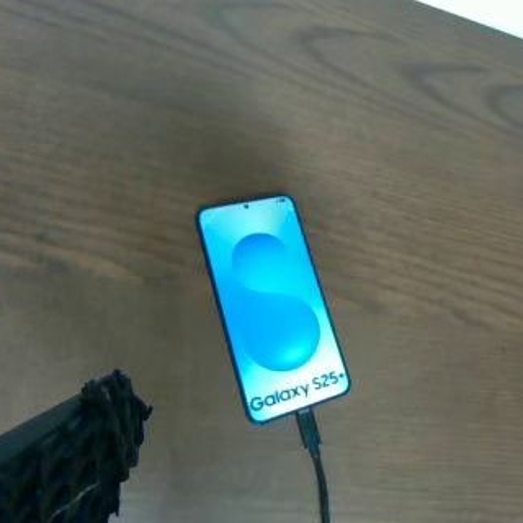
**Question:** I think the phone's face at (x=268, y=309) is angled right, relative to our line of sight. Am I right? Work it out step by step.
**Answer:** Normal (right, down, forward): [0.15, -0.30, -0.94]
Result: yes

